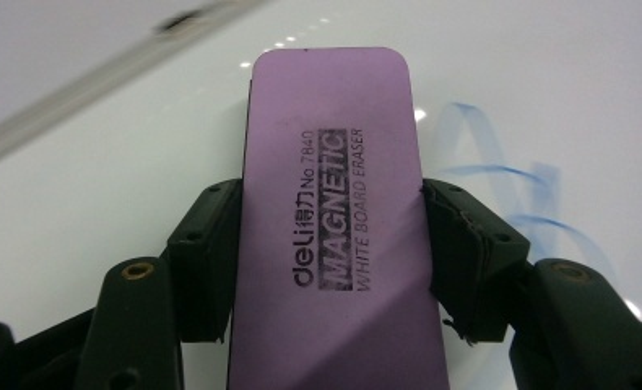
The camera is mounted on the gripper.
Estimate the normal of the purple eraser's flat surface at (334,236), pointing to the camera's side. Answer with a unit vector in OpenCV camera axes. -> x=0.03, y=-0.35, z=-0.93
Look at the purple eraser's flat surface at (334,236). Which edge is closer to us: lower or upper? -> Lower
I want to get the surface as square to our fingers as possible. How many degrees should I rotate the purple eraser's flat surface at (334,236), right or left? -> Turn it 2 deg right
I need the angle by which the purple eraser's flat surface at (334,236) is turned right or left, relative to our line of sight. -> 4 deg right
